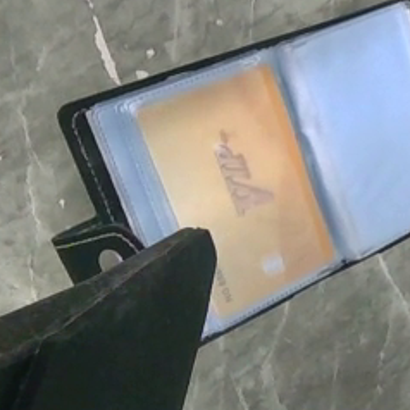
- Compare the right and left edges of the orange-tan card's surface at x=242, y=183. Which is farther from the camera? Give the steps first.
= Normal (right, down, forward): (0.29, 0.15, -0.95)
Result: the right edge
